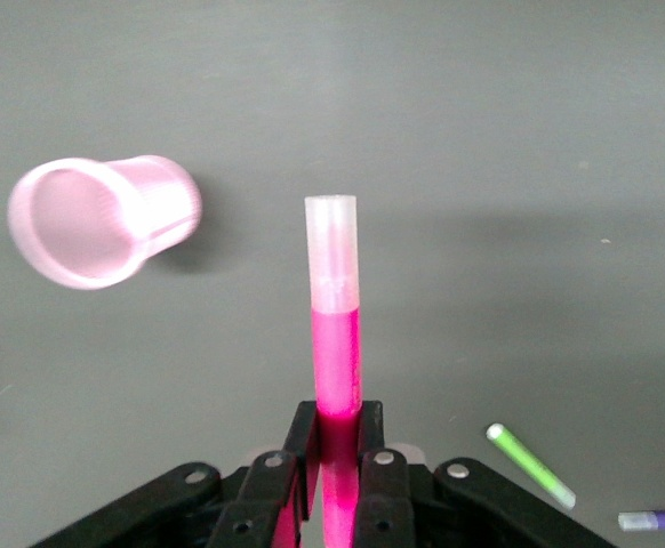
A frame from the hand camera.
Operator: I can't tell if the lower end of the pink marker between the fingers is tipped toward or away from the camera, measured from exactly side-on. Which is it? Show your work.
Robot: Ends: lower (x=340, y=547); upper (x=332, y=195)
Axis, upper to lower (right, down, forward): x=0.02, y=0.99, z=0.15
Result: away from the camera
